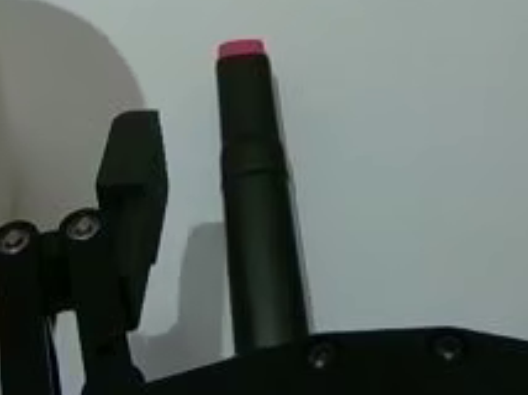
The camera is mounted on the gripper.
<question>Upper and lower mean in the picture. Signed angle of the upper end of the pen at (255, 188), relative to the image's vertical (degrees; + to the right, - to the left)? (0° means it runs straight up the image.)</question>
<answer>-6</answer>
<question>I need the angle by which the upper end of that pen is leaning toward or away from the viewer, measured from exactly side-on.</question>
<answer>22 degrees away</answer>
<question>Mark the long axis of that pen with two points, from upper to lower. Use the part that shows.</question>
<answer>(240, 41) and (272, 349)</answer>
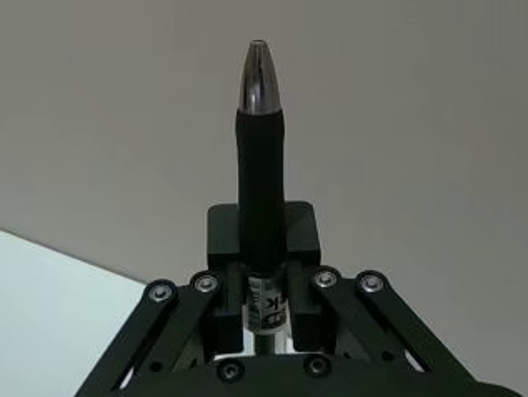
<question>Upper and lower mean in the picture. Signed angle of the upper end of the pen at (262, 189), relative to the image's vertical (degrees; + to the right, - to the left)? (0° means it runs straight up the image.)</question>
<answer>-2</answer>
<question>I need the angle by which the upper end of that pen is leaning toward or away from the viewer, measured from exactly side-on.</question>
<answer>25 degrees toward</answer>
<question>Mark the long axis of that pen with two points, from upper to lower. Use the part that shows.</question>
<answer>(257, 40) and (267, 354)</answer>
